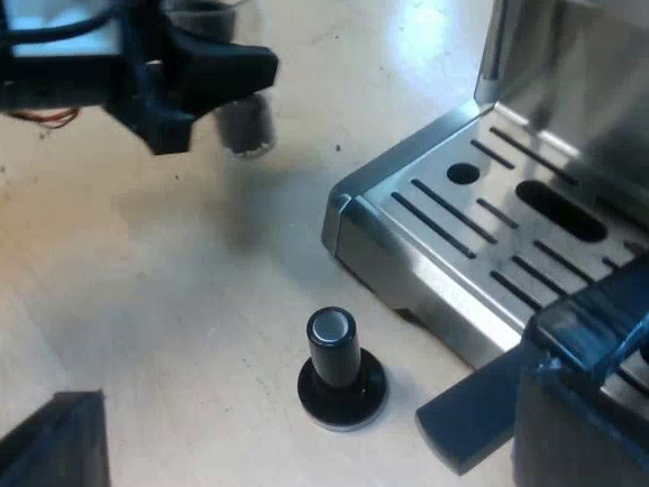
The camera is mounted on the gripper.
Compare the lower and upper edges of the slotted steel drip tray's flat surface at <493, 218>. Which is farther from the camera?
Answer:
upper
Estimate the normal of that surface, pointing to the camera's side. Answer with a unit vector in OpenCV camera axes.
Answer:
x=-0.11, y=-0.63, z=-0.77
